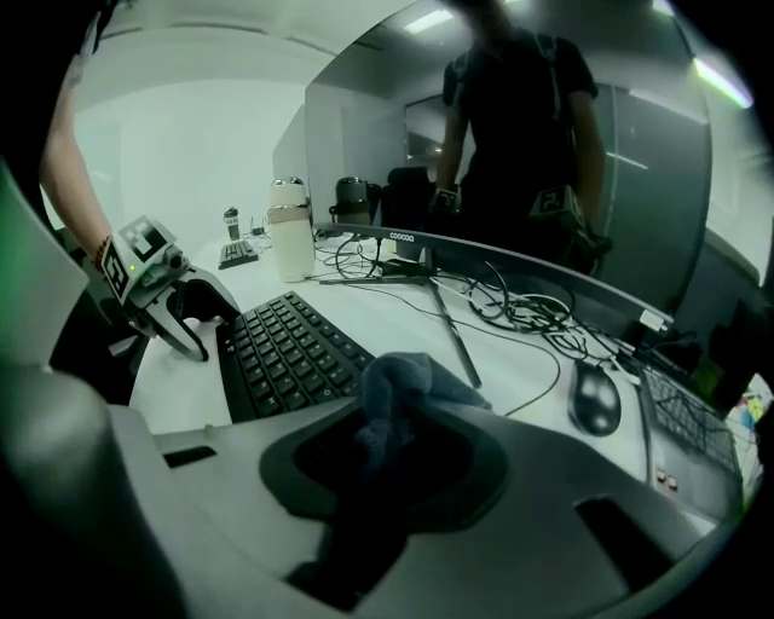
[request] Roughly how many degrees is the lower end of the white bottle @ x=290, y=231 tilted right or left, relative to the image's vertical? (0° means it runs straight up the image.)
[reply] Right by 6°
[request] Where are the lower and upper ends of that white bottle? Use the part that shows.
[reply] x=297, y=280 and x=286, y=178
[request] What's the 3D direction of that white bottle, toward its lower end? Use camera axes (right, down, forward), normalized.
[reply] (-0.05, 0.87, 0.50)
